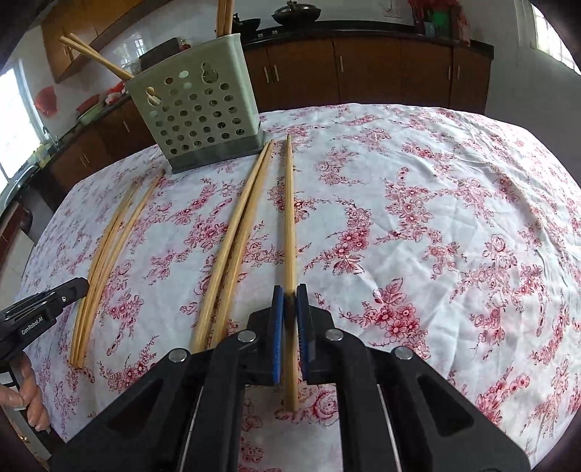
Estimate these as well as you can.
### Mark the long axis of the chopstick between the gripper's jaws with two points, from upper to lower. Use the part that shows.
(289, 135) and (291, 411)

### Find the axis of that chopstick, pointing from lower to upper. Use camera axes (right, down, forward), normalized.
(-0.01, -0.78, 0.63)

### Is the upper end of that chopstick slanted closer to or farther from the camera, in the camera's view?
Farther from the camera

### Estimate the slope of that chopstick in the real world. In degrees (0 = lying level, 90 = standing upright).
0°

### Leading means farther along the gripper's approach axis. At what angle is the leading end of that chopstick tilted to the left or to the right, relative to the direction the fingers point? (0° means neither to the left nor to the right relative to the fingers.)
0°

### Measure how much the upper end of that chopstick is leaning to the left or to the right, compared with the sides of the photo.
0°

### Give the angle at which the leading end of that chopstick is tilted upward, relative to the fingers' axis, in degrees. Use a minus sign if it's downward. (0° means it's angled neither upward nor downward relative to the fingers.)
36

